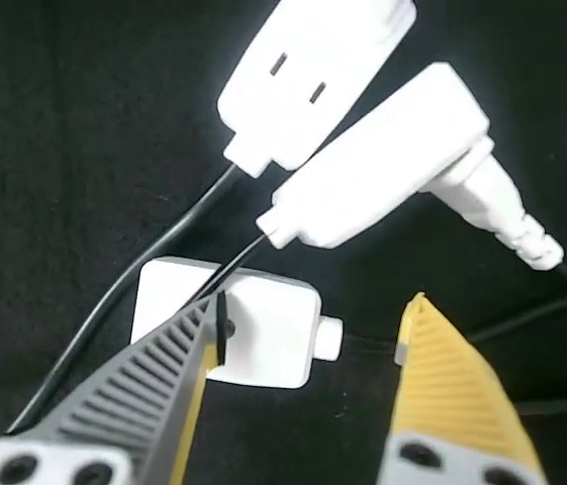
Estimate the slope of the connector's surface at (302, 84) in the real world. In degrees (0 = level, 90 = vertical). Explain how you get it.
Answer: Normal (right, down, forward): [-0.01, 0.20, -0.98]
Up: [0.05, 0.16, -0.99]
Result: 4°
